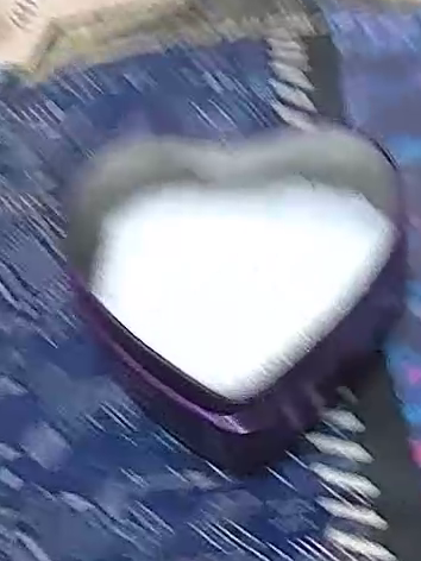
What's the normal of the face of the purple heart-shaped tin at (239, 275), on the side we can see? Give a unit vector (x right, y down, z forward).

(-0.13, -0.72, -0.68)

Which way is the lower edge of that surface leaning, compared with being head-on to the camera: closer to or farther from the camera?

Closer

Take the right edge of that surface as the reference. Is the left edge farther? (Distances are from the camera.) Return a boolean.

True

